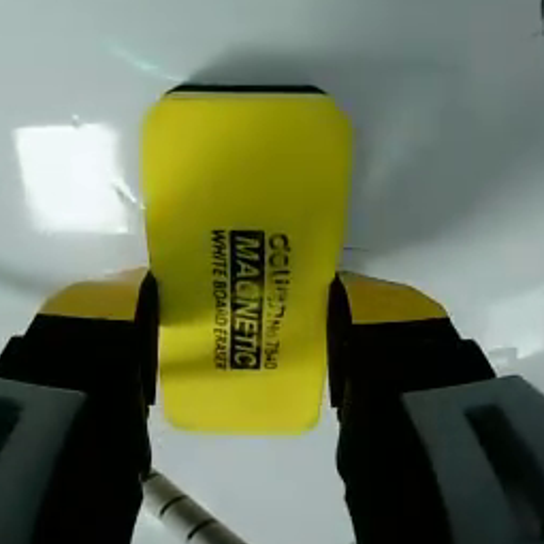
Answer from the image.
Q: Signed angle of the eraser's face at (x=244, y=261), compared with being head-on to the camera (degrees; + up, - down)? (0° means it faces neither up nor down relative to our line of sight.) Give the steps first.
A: Normal (right, down, forward): x=0.03, y=0.48, z=-0.87
Result: -28
